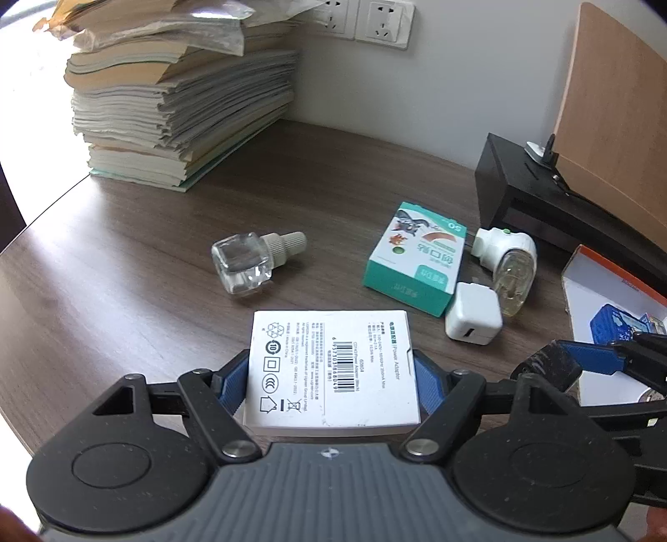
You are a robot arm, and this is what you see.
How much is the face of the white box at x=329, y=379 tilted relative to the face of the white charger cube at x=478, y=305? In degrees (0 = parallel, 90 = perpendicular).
5 degrees
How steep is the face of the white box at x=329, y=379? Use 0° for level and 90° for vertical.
8 degrees
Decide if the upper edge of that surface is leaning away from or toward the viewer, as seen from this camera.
away
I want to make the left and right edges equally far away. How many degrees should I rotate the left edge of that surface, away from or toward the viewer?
0 degrees
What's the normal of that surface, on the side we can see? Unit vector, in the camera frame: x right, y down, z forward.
x=0.02, y=-0.62, z=-0.78
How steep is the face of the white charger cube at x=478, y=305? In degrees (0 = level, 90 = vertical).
3 degrees
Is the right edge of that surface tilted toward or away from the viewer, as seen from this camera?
away
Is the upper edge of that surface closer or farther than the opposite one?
farther
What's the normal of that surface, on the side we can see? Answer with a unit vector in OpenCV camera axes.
x=0.09, y=-0.66, z=-0.75
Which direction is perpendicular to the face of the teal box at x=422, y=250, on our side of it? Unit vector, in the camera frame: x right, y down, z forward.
x=0.11, y=-0.68, z=-0.72
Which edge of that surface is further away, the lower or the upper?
upper
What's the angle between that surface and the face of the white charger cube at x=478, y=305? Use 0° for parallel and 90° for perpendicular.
2 degrees
